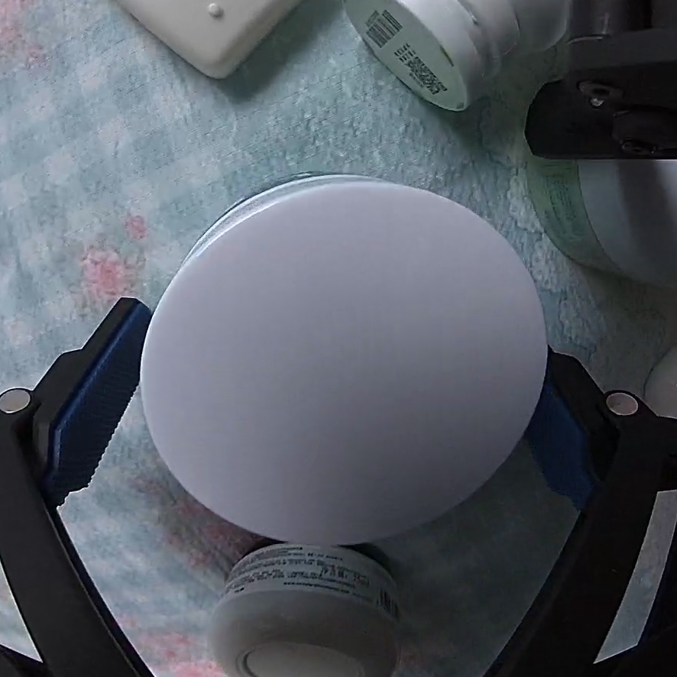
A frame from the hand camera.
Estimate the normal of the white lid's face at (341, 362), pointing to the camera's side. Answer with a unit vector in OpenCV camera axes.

(0.13, 0.34, -0.93)

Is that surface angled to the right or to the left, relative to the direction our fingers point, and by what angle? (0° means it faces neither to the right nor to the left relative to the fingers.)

to the right by 5°

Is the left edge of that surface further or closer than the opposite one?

closer

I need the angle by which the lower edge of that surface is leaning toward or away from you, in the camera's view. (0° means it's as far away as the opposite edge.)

away from me by 23°

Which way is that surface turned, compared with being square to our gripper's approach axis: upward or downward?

upward

